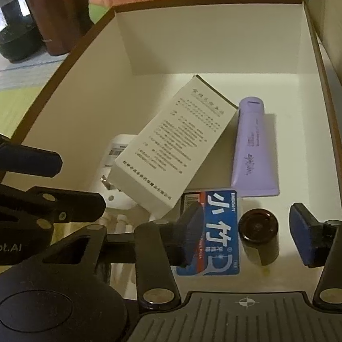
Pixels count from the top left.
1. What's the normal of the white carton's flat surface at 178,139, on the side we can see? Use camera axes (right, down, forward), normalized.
[0.35, -0.42, -0.84]
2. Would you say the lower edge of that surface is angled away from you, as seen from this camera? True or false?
False
